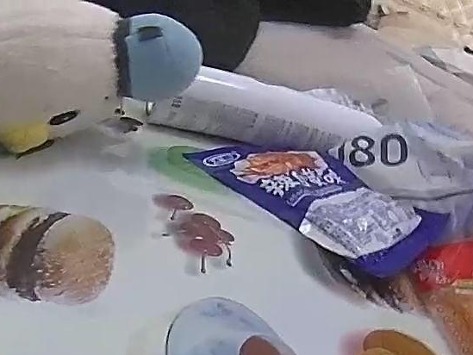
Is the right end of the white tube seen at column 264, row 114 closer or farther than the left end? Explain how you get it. Ends: right column 377, row 139; left column 149, row 99
Axis, left to right (right, down, forward): x=0.97, y=0.14, z=0.22
Result: Farther.
